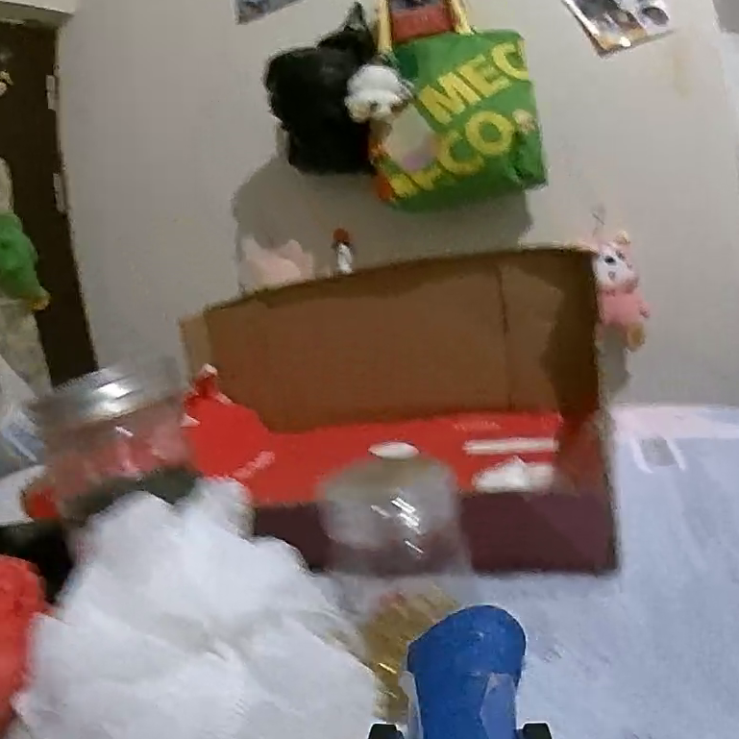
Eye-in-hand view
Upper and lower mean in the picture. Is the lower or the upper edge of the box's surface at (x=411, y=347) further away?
lower
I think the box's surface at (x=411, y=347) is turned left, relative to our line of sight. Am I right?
yes
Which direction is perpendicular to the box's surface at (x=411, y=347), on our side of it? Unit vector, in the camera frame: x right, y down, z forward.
x=-0.35, y=0.18, z=-0.92
